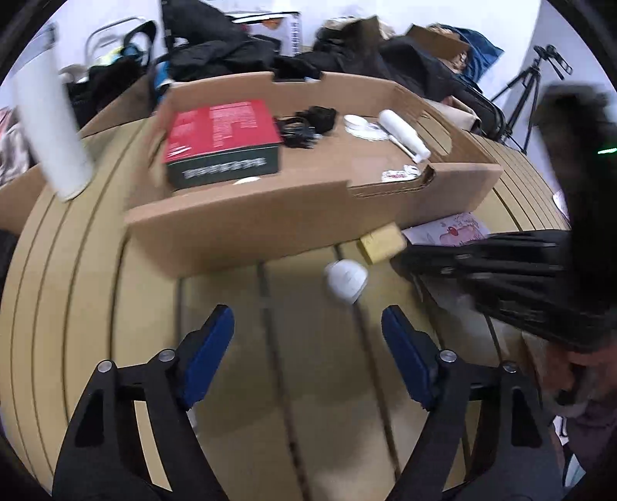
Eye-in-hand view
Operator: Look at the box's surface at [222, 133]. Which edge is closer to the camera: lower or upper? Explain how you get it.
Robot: Normal (right, down, forward): [0.14, -0.51, -0.85]
Result: The lower edge.
